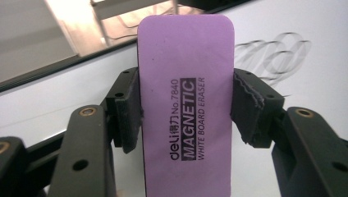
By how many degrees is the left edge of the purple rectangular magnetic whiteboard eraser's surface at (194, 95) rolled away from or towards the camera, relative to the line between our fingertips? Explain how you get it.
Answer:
Normal (right, down, forward): (0.06, 0.10, -0.99)
Line between the fingertips: (1.00, 0.00, 0.00)
Result: towards by 4°
